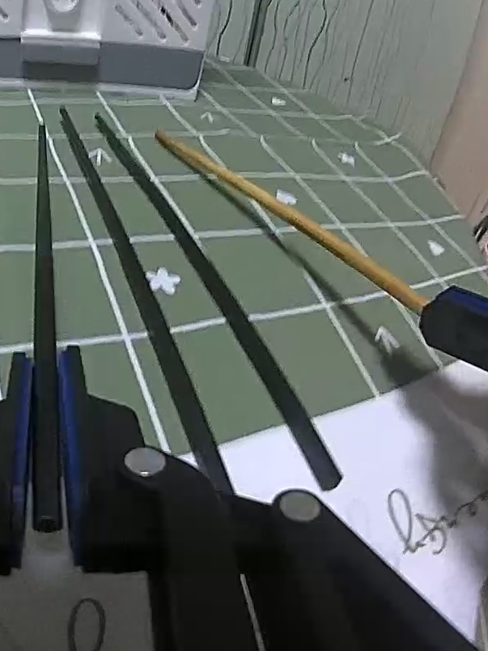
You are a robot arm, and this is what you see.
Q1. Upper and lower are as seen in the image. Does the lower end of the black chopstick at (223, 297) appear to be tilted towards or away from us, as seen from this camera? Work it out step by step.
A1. Ends: lower (334, 486); upper (96, 115)
Axis, upper to lower (right, down, forward): (0.49, 0.74, -0.46)
Result: Towards

